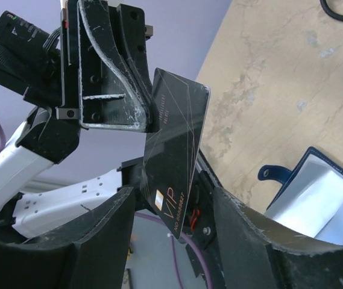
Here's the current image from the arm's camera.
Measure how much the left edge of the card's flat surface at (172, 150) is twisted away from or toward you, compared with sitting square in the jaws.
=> 57° away from me
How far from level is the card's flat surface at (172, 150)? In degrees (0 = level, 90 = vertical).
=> 17°
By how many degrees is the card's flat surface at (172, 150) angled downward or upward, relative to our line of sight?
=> 5° downward
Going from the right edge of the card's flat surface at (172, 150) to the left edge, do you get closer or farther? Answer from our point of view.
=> Farther
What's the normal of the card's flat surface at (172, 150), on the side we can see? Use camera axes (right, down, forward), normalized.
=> (-0.84, 0.03, -0.54)
